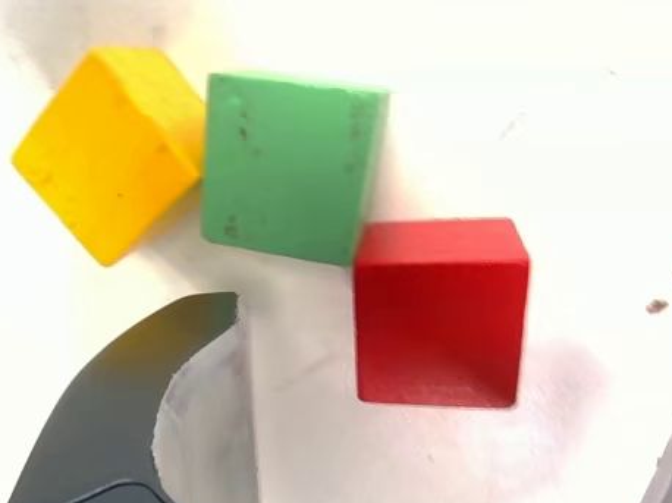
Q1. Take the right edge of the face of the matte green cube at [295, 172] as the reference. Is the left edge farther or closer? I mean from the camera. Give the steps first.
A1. Normal (right, down, forward): x=-0.13, y=0.27, z=-0.95
Result: Farther

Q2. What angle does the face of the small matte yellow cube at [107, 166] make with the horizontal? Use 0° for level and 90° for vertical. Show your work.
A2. Normal (right, down, forward): x=-0.13, y=0.27, z=-0.95
Up: x=-0.14, y=0.28, z=-0.95
Result: 1 degree

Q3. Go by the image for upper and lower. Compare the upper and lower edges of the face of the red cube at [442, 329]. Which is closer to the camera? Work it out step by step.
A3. Normal (right, down, forward): x=-0.12, y=0.27, z=-0.96
Result: Upper

